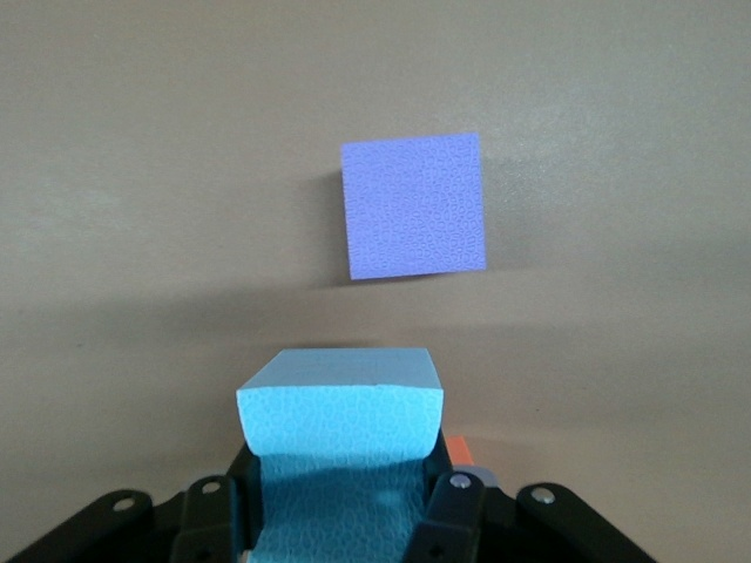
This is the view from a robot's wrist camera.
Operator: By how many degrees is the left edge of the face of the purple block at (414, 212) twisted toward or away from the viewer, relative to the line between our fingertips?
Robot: 2 deg away from the viewer
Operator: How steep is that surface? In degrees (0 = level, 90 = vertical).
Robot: 1 deg
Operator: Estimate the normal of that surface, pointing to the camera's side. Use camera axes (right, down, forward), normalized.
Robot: x=-0.03, y=0.09, z=-1.00
